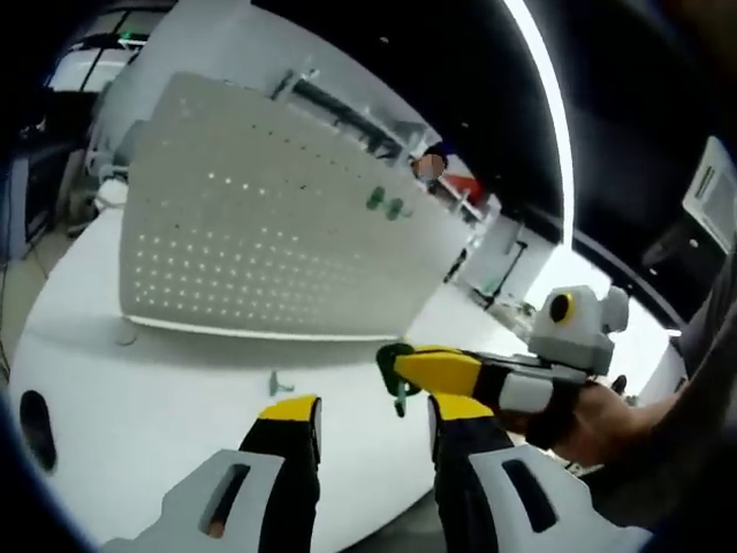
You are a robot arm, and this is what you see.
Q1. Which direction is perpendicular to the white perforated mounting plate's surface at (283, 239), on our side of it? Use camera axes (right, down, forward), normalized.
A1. [0.52, 0.53, -0.67]

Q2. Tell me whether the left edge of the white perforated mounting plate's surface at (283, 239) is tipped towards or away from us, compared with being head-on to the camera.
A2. Towards

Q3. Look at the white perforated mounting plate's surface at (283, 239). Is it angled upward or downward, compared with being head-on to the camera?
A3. Down

